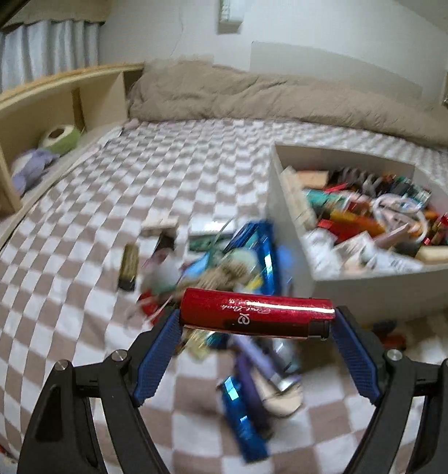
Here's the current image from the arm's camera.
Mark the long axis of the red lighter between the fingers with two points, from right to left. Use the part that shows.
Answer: <334, 322> and <180, 304>
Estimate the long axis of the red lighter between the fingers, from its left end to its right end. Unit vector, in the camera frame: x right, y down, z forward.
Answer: (0.97, 0.09, -0.24)
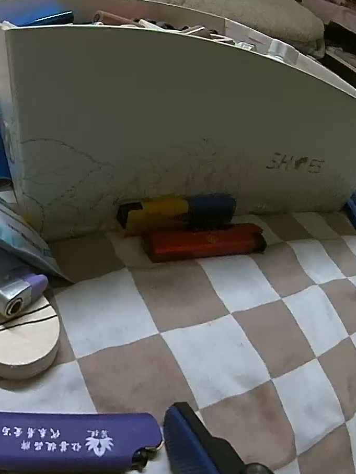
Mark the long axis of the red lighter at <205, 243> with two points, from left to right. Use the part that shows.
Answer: <144, 251> and <265, 236>
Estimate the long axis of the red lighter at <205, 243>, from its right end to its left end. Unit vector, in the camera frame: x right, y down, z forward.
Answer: (-0.86, 0.12, -0.49)
